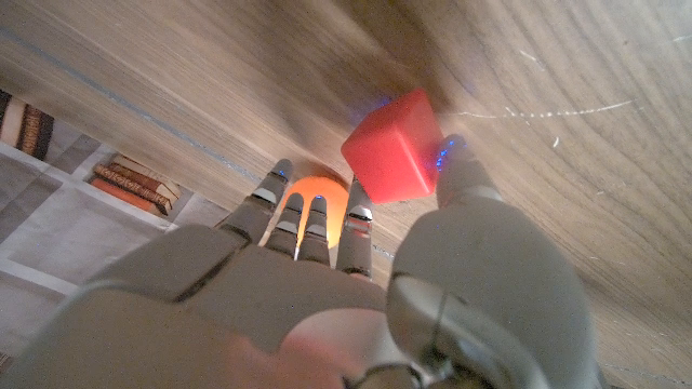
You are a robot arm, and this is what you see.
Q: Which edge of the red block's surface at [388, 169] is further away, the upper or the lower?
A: Lower
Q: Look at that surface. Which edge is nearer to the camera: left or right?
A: Right
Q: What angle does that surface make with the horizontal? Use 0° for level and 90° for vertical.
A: 14 degrees
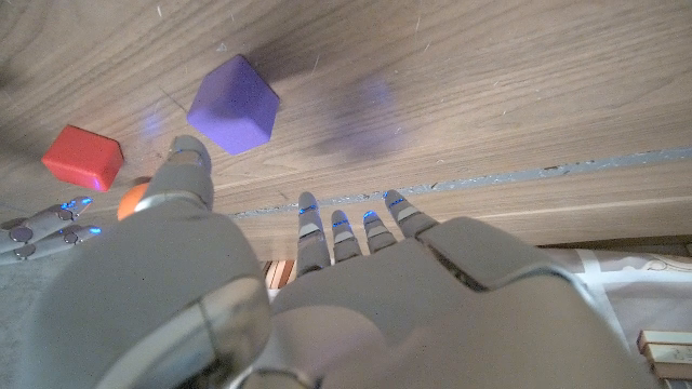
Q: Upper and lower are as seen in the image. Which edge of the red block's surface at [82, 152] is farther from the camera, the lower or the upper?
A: Upper
